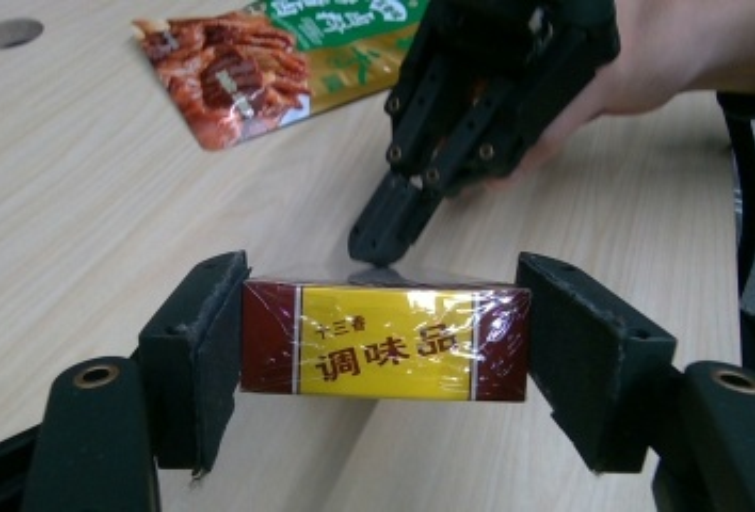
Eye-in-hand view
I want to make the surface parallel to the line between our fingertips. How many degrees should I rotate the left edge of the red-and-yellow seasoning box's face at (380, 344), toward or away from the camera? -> Turn it 4° toward the camera.
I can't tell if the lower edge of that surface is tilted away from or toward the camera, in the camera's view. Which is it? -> Away.
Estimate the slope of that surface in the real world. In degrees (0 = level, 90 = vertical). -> 44°.
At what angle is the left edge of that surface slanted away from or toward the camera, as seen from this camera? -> 1° toward.
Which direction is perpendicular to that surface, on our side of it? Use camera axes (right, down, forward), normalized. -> [0.01, 0.12, -0.99]
